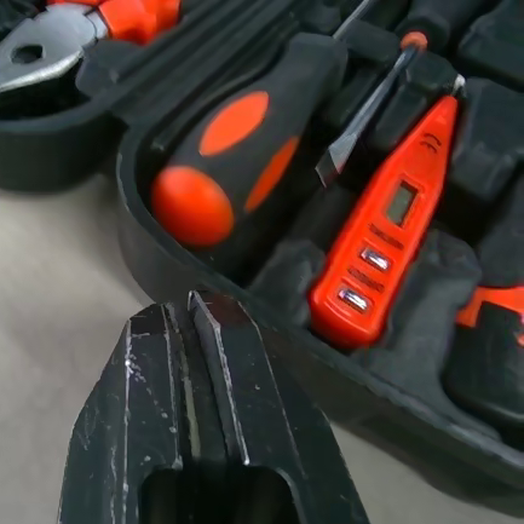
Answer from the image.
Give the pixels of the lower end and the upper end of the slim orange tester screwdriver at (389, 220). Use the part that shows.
(329, 342) and (461, 77)
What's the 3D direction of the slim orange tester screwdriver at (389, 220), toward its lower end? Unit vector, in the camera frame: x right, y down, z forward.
(-0.42, 0.65, -0.63)
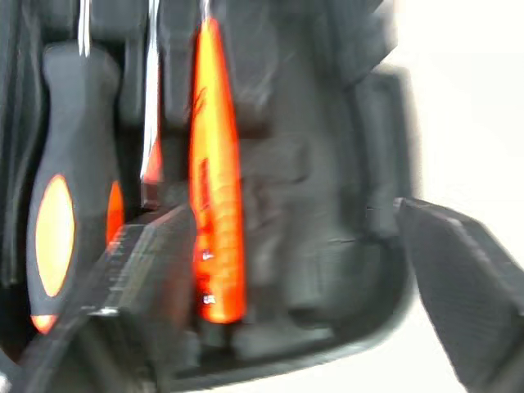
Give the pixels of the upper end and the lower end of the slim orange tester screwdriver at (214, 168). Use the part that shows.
(207, 0) and (222, 323)
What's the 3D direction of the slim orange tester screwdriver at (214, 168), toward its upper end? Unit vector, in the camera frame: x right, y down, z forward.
(-0.07, -0.99, 0.14)
